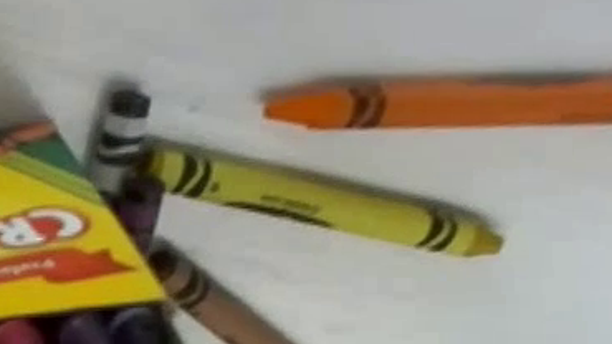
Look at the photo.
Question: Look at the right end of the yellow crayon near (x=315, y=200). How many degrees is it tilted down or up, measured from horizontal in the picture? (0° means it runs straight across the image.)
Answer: down by 13 degrees

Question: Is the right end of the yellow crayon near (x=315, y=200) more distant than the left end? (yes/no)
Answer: yes

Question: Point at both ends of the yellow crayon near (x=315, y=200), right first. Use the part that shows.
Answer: (x=503, y=244) and (x=145, y=161)

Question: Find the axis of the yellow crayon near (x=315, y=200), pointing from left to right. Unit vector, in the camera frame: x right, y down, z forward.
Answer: [0.82, 0.26, 0.51]

